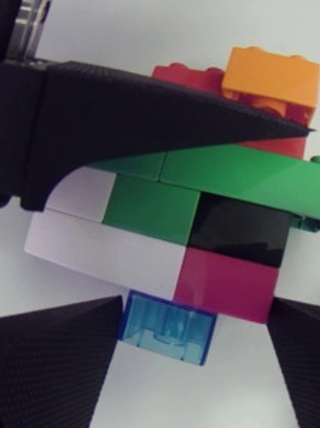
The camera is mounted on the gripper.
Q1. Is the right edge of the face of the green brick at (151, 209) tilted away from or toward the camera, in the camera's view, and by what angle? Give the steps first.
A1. Normal (right, down, forward): (-0.18, -0.16, -0.97)
Result: 12 degrees toward the camera

